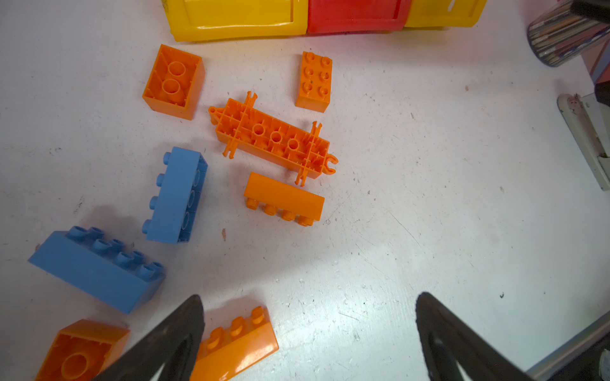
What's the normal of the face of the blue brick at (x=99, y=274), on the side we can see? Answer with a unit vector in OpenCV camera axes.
(0.24, -0.17, -0.96)
